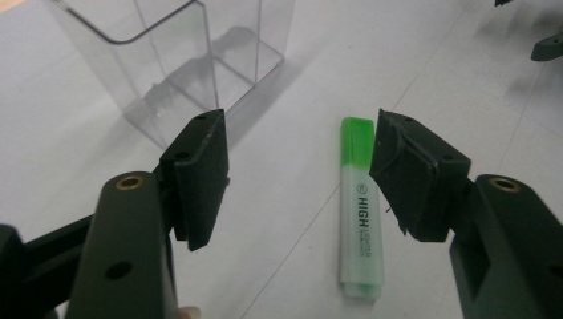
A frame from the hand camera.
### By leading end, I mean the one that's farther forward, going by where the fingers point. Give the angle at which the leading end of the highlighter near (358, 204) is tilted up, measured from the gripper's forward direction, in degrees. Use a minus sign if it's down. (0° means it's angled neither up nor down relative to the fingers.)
46

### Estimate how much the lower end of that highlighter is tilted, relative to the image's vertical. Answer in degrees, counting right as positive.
2

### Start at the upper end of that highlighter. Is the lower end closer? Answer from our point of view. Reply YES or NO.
YES

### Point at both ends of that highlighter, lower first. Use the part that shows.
(362, 300) and (355, 116)

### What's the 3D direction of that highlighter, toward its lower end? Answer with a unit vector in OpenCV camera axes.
x=-0.08, y=0.90, z=-0.44

